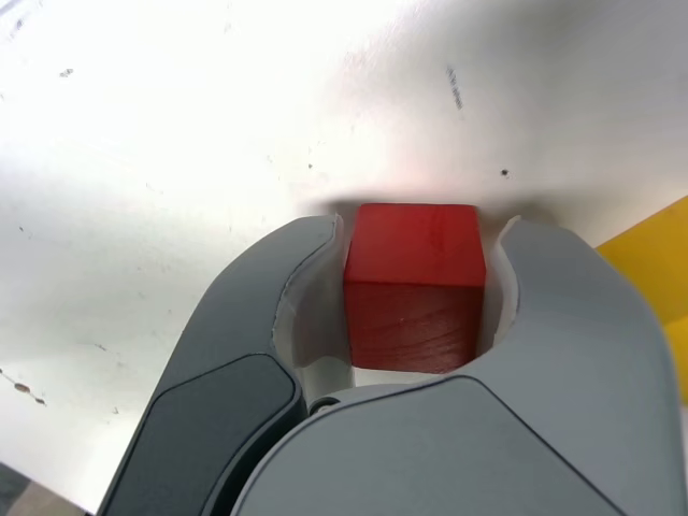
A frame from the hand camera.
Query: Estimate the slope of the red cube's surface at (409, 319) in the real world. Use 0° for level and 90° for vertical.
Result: 5°
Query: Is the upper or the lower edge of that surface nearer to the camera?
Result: the upper edge
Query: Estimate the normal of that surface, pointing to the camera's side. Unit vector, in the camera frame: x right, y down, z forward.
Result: x=-0.16, y=0.56, z=-0.82
